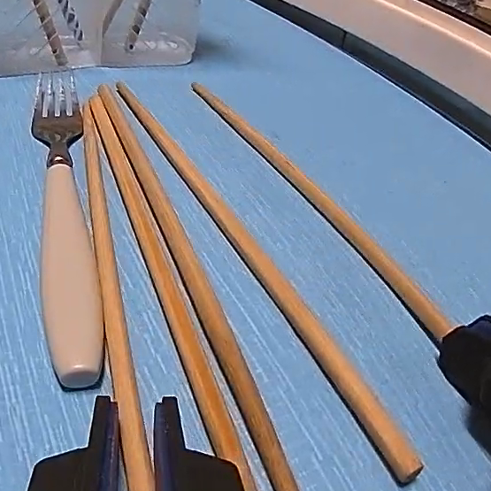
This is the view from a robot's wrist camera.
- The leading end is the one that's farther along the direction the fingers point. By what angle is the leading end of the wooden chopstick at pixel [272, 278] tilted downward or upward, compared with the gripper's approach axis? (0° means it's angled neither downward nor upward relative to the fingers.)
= 26 degrees upward.
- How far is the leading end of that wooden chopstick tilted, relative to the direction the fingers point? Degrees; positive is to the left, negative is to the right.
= 20
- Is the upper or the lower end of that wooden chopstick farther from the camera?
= The upper end.
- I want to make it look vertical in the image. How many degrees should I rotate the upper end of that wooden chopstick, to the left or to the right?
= Turn it 37 degrees to the right.
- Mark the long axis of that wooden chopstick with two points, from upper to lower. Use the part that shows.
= [118, 87] and [413, 478]
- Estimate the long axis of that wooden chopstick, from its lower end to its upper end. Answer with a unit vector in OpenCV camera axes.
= (-0.46, -0.59, 0.66)
